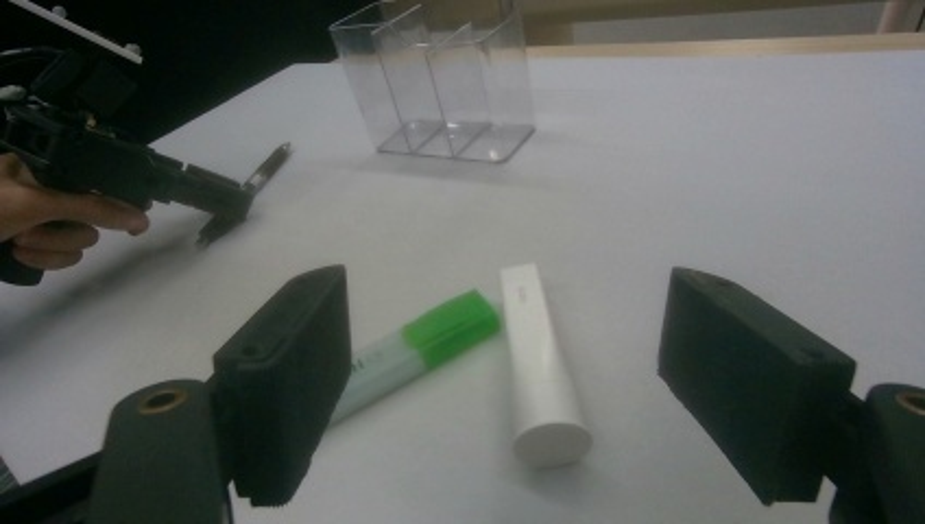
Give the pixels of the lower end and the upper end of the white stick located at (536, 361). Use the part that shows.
(559, 466) and (514, 266)
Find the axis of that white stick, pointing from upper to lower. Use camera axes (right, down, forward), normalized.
x=0.05, y=0.60, z=-0.80
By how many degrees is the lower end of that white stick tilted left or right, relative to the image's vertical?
Right by 13 degrees.
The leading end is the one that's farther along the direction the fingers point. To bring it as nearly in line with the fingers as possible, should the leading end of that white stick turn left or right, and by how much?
Turn it right by 3 degrees.
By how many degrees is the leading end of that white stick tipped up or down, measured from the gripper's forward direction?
Up by 19 degrees.
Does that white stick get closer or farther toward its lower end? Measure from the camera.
Closer.
